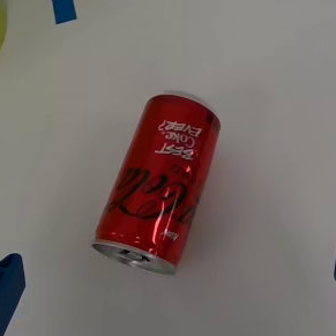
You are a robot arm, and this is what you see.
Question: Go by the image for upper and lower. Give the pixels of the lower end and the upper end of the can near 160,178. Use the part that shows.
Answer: 132,266 and 186,94

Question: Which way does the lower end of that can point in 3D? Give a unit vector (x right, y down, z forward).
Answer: (-0.27, 0.89, -0.36)

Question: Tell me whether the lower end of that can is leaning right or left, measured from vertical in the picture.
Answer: Left

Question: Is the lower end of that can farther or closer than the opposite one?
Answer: Closer

